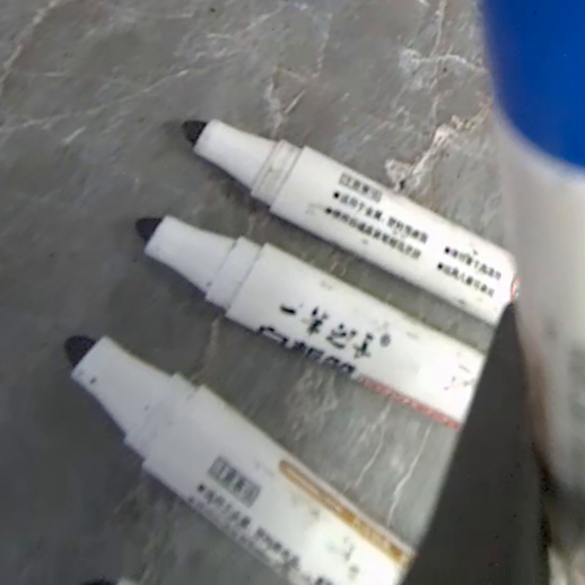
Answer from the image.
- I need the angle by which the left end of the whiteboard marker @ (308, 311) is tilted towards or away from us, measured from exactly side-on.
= towards by 4 degrees
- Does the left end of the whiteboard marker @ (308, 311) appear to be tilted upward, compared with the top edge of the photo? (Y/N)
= Y
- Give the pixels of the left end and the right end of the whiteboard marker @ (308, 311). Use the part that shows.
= (138, 221) and (472, 399)
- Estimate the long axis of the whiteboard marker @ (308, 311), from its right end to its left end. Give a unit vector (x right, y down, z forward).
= x=-0.88, y=-0.47, z=-0.04
